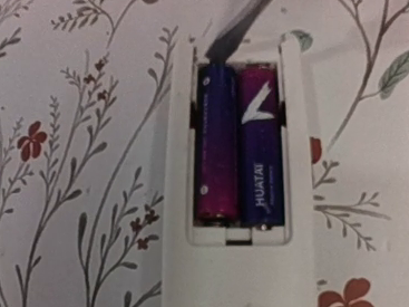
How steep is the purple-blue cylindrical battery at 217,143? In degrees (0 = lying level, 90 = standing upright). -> 7°
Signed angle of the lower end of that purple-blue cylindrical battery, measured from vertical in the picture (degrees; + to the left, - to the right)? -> 0
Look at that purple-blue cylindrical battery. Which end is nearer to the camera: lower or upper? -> The lower end
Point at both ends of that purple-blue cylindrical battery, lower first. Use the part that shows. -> 217,222 and 217,64
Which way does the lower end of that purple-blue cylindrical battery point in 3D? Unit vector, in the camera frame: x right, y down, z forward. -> [-0.01, 0.91, -0.41]
